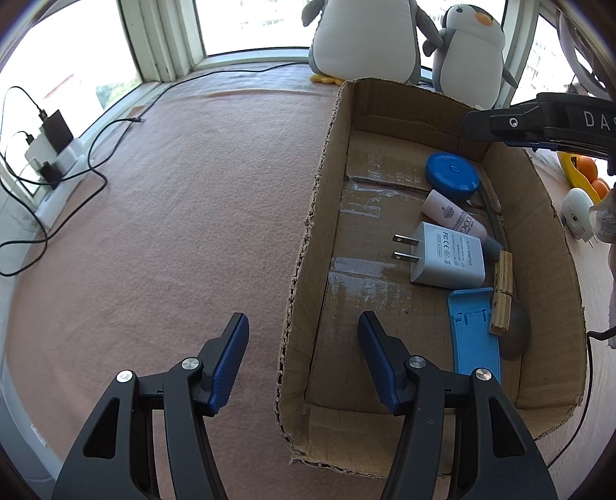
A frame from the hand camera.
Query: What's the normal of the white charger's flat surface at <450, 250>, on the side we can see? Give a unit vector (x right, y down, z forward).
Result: [-0.01, -0.50, -0.87]
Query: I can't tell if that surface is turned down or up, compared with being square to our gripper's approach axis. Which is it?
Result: up
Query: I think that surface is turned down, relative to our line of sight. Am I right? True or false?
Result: false
